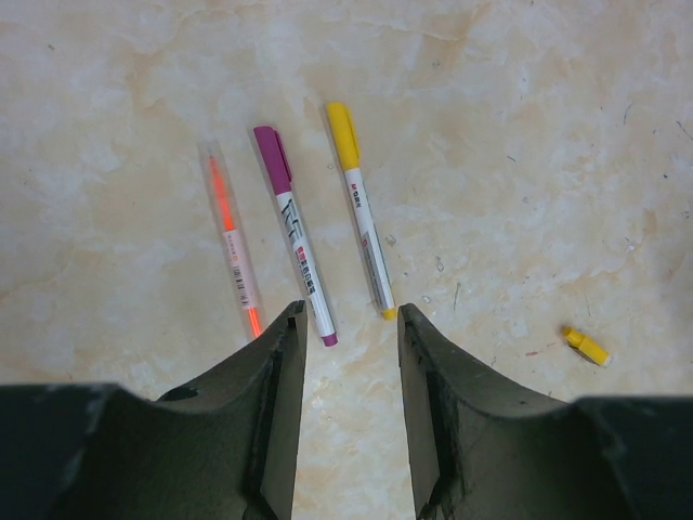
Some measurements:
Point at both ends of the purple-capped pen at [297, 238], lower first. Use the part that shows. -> [330, 346] and [263, 125]
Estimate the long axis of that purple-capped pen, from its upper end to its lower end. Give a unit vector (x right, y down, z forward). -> (0.28, 0.95, 0.09)
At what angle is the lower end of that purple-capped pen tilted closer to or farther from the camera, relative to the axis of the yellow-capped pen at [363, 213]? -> 0 degrees
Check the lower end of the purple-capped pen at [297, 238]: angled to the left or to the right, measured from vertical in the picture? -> right
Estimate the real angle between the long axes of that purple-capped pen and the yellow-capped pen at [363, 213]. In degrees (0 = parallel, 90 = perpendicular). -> 2 degrees
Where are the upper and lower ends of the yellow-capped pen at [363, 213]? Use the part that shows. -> [335, 101] and [389, 320]
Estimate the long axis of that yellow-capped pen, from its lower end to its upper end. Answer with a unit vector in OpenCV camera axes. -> (-0.24, -0.97, -0.09)
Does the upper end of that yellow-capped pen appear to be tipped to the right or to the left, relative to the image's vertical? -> left
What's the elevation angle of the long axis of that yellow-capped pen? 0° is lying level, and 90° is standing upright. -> 0 degrees
